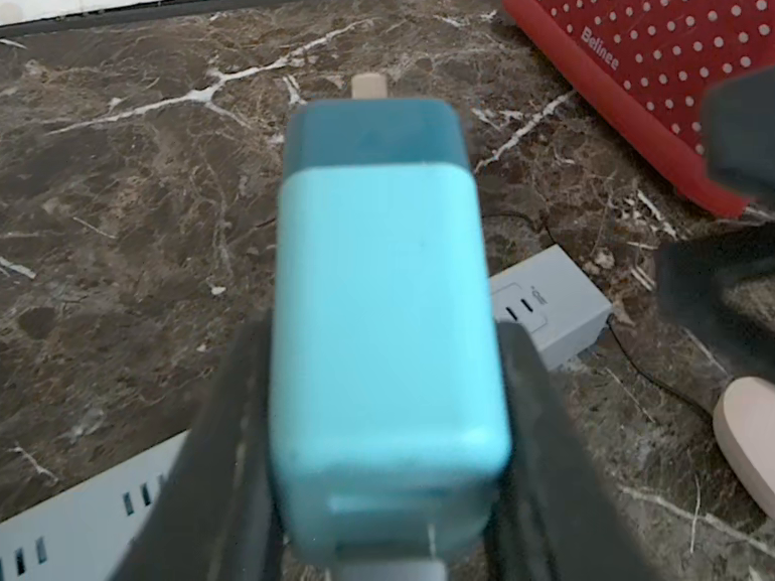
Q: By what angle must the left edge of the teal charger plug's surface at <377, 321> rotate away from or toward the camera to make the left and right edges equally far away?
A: Turn it 1 degree toward the camera.
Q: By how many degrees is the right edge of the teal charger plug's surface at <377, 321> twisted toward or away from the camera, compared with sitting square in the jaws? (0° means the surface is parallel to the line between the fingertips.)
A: 0 degrees.
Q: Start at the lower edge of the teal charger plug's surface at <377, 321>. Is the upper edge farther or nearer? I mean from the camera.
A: Farther.
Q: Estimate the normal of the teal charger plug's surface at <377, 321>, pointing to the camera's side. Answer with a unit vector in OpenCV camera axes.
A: [0.00, -0.41, -0.91]
